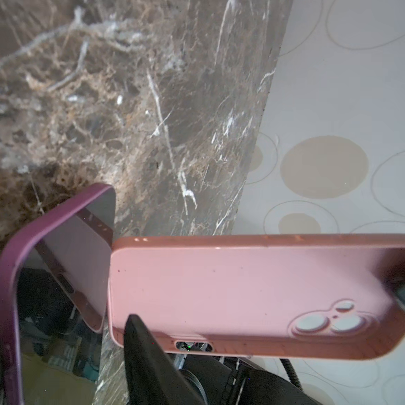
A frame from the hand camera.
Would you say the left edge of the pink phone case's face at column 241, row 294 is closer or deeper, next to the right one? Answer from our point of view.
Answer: closer
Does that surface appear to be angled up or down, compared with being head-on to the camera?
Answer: down
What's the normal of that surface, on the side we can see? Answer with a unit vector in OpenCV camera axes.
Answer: x=0.33, y=0.49, z=-0.81
